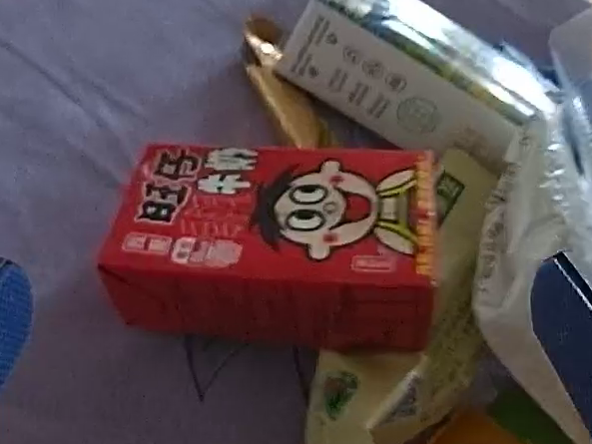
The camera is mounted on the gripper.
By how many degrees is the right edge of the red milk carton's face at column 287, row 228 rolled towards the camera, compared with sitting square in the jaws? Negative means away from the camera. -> 7
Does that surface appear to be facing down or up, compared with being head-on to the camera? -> up
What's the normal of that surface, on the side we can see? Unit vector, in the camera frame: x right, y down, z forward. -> x=-0.08, y=-0.66, z=-0.74
